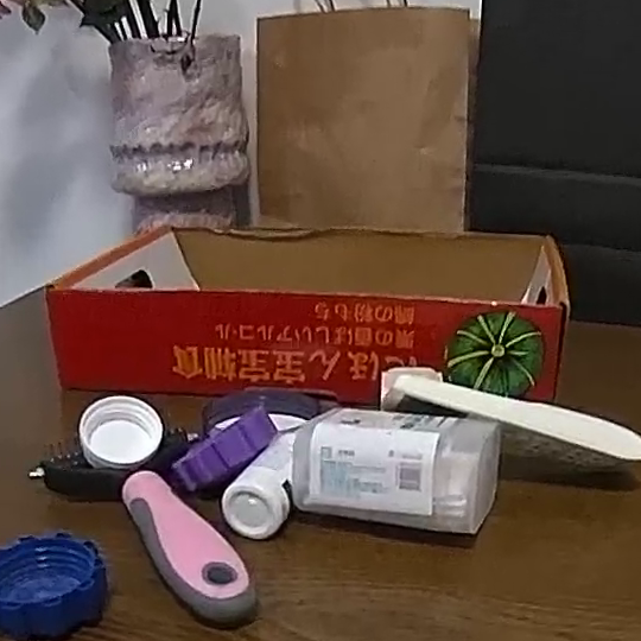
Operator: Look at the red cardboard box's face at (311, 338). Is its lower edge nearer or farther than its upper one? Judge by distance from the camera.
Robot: farther
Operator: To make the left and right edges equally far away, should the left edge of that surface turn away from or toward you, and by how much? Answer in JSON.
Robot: {"turn": "toward", "degrees": 13}
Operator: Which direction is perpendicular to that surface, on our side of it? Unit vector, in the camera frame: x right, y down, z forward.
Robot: [-0.20, 0.32, -0.93]
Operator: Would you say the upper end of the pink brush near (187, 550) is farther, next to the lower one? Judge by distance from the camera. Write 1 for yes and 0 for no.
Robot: 1
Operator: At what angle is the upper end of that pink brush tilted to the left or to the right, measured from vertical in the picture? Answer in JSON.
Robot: {"direction": "left", "degrees": 37}
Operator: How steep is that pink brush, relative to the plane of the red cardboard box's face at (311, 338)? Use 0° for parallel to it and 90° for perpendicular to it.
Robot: 49°
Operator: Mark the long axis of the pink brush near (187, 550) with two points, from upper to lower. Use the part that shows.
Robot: (131, 474) and (244, 624)
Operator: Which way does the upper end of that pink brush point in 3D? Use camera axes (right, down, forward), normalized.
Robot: [-0.49, -0.31, 0.82]
